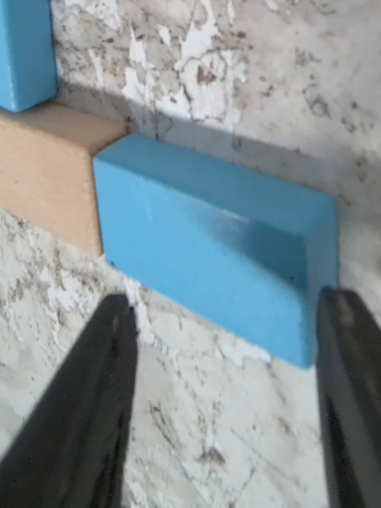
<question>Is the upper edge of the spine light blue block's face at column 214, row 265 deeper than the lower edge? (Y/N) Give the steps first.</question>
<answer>Normal (right, down, forward): x=-0.62, y=0.46, z=-0.63
Result: N</answer>
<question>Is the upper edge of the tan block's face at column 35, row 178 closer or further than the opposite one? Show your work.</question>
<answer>Normal (right, down, forward): x=-0.62, y=0.51, z=-0.60
Result: closer</answer>
